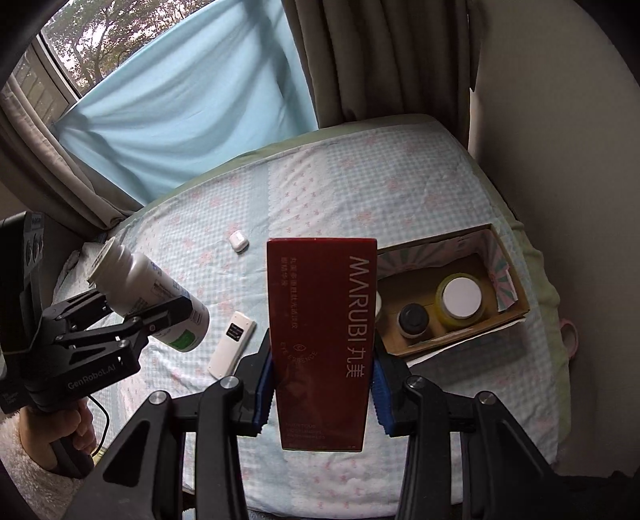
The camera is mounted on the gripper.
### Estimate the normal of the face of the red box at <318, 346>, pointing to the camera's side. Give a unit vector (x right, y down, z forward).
[-0.07, 0.01, -1.00]

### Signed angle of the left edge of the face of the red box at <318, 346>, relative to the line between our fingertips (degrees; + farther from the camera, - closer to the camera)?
4

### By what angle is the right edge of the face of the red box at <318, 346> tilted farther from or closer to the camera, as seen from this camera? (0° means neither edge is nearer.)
Closer to the camera by 5 deg

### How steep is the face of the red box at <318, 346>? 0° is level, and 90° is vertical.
31 deg

